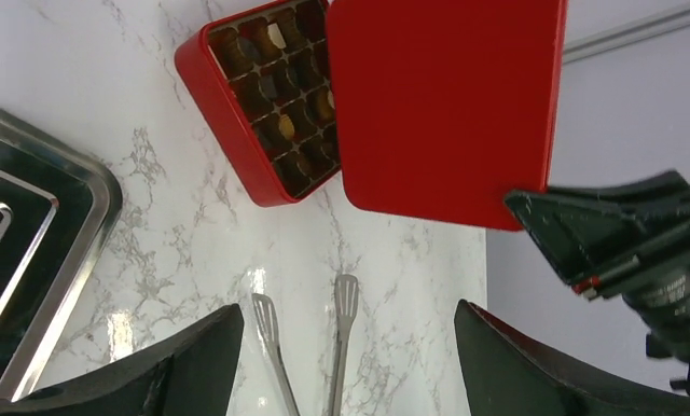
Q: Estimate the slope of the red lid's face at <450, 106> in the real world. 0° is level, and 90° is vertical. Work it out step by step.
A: Normal (right, down, forward): (-0.57, 0.37, -0.73)
Up: (0.71, -0.09, -0.70)
Result: 86 degrees.
